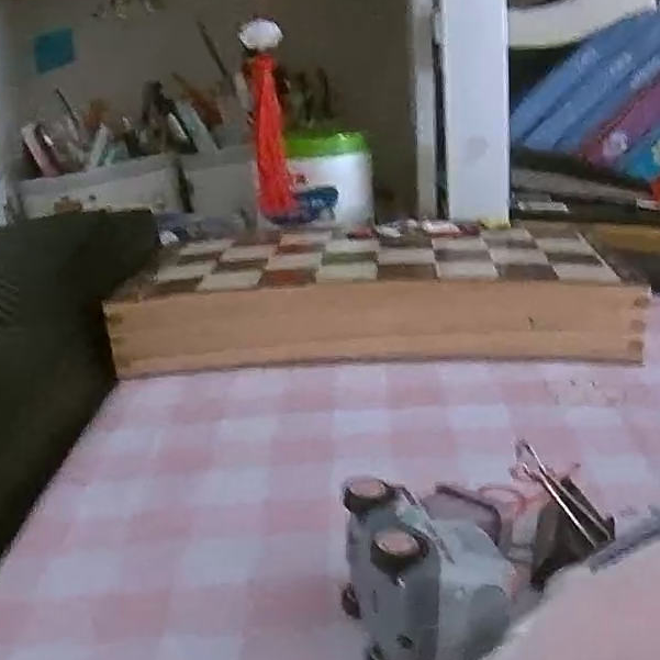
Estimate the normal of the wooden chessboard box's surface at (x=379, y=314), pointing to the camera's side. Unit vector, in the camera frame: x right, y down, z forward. [-0.08, 0.21, -0.97]
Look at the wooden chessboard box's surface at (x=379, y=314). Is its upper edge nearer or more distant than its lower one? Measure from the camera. Nearer.
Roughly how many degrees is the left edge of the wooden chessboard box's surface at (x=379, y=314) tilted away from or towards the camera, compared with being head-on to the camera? Away by 1°.
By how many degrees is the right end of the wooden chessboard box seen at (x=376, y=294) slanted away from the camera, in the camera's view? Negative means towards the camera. -2
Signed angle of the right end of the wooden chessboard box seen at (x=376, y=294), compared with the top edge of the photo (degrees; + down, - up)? -3
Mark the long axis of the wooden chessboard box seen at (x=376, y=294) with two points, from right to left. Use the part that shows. (x=648, y=295) and (x=106, y=323)
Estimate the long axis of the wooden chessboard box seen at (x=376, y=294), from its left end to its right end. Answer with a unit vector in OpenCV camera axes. [0.99, -0.06, -0.09]
